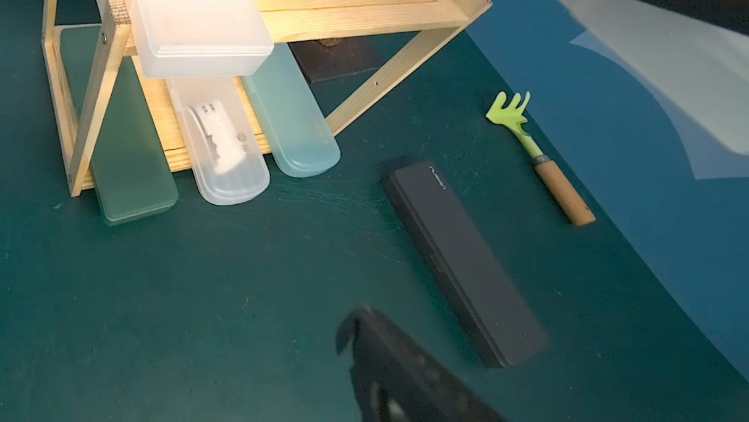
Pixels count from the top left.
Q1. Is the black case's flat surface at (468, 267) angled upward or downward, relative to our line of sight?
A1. upward

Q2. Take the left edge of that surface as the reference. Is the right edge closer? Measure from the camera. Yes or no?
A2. no

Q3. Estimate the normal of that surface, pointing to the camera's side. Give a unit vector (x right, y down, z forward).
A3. (0.60, -0.27, -0.75)

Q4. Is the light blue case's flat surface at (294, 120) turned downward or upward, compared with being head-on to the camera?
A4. upward

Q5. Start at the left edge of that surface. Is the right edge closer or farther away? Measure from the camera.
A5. farther away

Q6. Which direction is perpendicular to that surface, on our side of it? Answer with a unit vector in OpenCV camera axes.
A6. (0.62, -0.29, -0.73)

